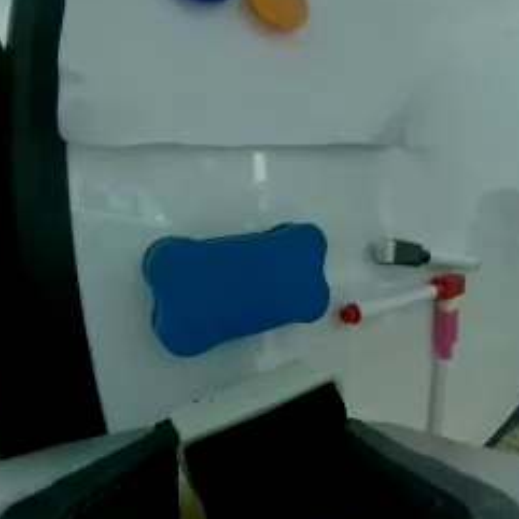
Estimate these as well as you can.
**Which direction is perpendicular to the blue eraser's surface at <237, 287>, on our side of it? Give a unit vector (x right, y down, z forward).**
[0.45, -0.01, -0.89]

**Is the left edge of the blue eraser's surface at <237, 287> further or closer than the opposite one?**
closer

